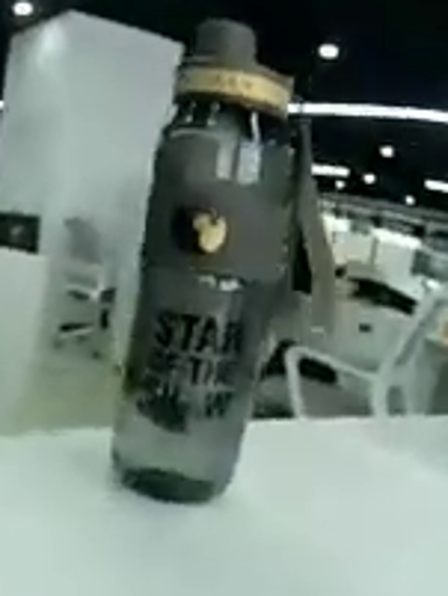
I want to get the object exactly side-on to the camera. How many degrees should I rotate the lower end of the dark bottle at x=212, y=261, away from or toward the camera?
Turn it 3° away from the camera

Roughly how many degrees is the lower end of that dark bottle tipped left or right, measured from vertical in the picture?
9° left

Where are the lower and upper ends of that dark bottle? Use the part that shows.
x=164, y=499 and x=243, y=24

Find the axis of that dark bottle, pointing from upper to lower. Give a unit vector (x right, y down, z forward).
(-0.20, 0.98, 0.00)

